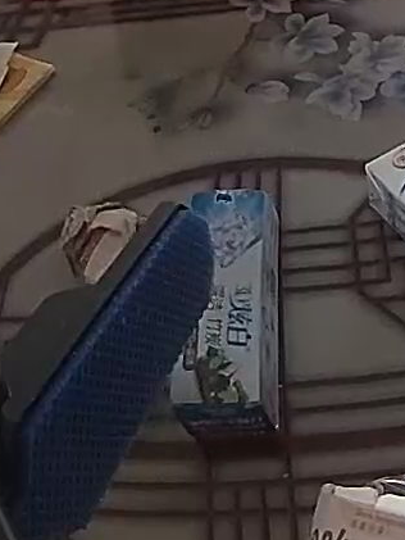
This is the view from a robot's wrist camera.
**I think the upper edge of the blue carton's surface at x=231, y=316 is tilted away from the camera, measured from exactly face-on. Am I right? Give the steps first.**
Normal (right, down, forward): [-0.25, -0.60, -0.76]
Result: yes

